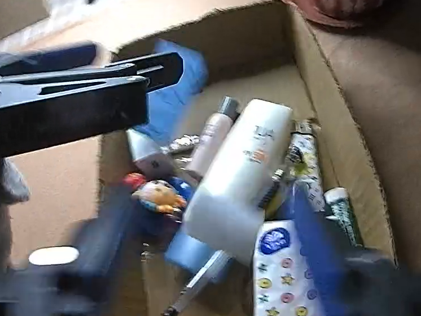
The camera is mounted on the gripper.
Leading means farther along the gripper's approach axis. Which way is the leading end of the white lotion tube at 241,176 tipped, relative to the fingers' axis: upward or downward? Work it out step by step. Ends: upper 270,100; lower 211,251
Axis, lower to upper (right, down, forward): x=0.37, y=-0.84, z=0.39
Fingers: x=0.00, y=-0.42, z=0.91
Result: Up.
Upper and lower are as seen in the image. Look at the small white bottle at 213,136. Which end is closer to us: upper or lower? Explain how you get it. Ends: lower 193,175; upper 233,98
Axis, upper to lower (right, down, forward): x=-0.43, y=0.84, z=-0.34
Result: Lower.
